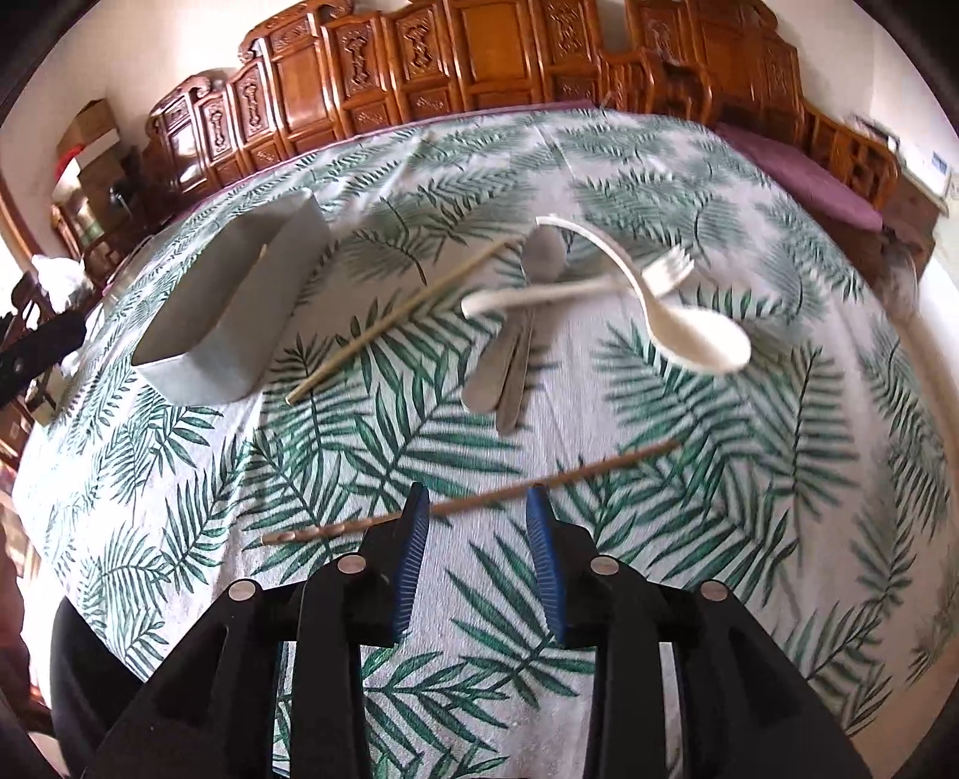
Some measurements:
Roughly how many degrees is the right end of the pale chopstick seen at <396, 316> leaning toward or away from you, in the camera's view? away by 18°
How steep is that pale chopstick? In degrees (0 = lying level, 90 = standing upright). 1°
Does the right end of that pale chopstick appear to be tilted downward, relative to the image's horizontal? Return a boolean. false
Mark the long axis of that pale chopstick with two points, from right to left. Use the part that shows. <512, 239> and <287, 402>
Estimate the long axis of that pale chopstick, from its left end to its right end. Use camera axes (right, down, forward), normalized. [0.72, -0.62, 0.32]
